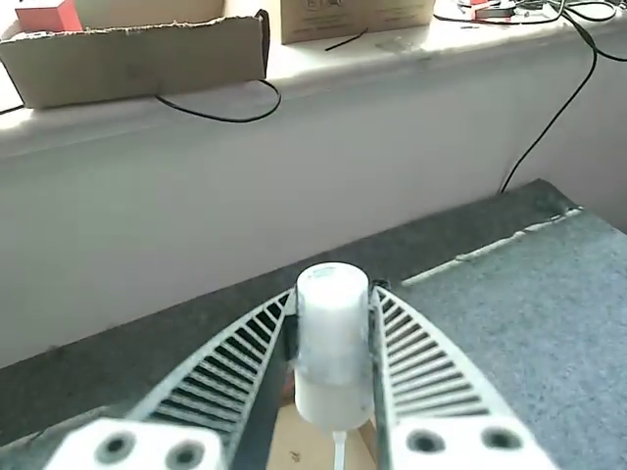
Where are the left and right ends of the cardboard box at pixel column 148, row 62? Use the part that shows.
column 7, row 81 and column 271, row 47
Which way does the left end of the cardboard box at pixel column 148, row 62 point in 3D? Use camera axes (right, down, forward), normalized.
(-0.97, 0.20, -0.17)
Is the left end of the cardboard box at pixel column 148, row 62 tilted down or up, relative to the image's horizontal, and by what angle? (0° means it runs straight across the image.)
Down by 7 deg.
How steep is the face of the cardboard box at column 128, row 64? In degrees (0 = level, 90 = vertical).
76 deg.
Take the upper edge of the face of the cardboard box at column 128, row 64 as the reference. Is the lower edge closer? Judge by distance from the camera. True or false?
False.
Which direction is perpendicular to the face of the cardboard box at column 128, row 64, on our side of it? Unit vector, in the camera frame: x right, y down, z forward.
(0.26, 0.79, -0.55)
